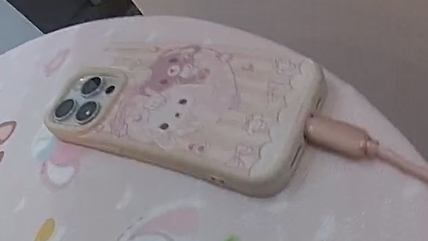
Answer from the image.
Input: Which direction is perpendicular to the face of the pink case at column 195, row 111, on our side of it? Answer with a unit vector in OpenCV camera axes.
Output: x=-0.35, y=-0.63, z=-0.69
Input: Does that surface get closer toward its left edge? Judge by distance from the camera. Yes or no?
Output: No
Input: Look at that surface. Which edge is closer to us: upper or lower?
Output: Lower
